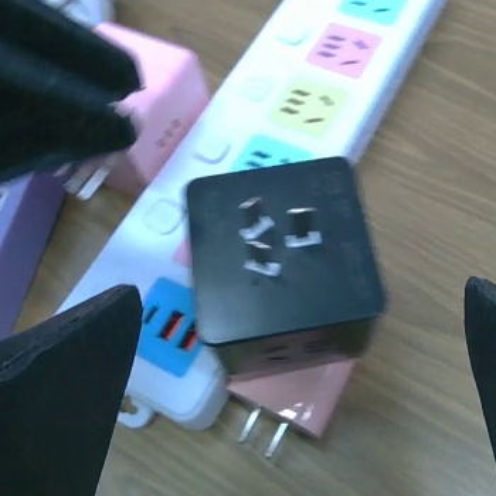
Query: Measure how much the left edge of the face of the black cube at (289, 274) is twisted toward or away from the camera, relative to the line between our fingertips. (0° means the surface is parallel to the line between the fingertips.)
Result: away by 2 degrees
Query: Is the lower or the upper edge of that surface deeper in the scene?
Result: upper
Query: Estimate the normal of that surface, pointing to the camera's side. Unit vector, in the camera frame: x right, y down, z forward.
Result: x=-0.15, y=-0.41, z=-0.90
